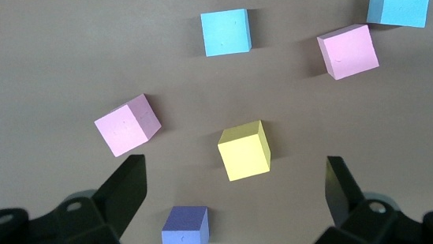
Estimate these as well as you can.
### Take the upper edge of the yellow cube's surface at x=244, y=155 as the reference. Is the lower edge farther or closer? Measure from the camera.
Farther.

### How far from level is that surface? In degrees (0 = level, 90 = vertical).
1 deg.

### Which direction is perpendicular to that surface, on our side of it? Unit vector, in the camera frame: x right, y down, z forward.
x=-0.16, y=0.33, z=-0.93

